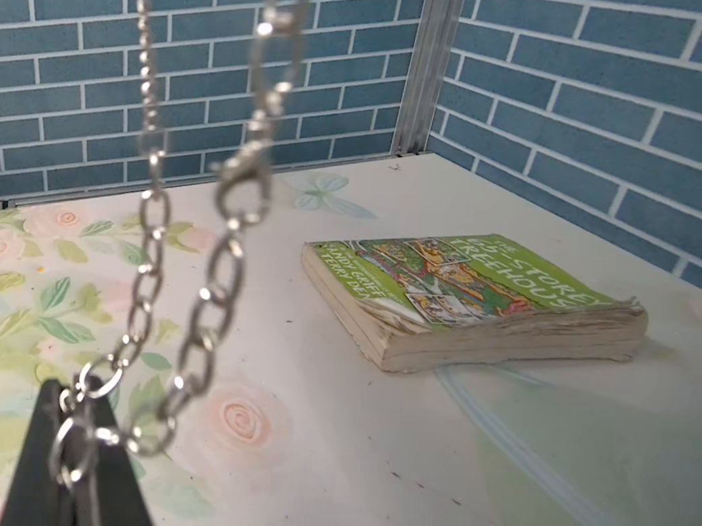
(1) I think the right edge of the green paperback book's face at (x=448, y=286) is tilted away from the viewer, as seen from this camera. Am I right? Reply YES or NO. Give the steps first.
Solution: Normal (right, down, forward): (0.20, -0.83, -0.52)
Result: YES
